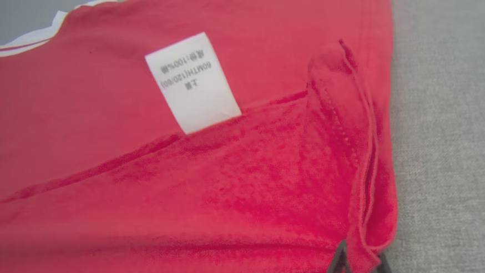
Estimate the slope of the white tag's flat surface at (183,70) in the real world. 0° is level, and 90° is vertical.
63 deg.
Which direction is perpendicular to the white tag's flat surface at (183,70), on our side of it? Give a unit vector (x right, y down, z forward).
[-0.05, 0.25, -0.97]
